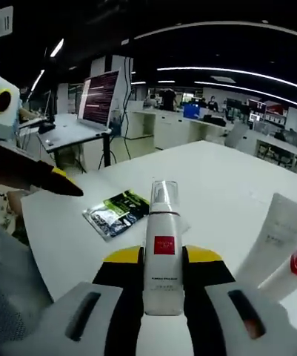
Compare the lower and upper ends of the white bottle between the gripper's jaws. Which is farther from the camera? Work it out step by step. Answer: Ends: upper (165, 181); lower (162, 315)
Axis, lower to upper (right, down, forward): (0.09, -0.67, 0.73)
Result: upper
